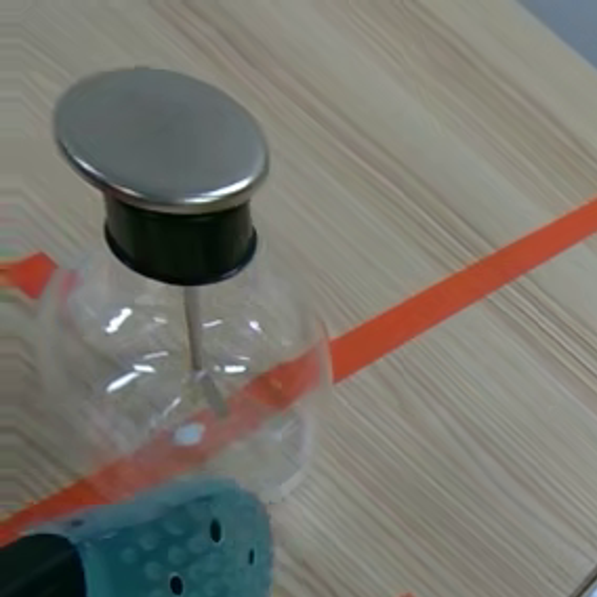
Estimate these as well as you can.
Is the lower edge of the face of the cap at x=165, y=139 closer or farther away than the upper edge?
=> Closer
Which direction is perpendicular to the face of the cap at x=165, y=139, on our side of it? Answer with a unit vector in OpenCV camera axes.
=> [0.05, -0.64, -0.76]
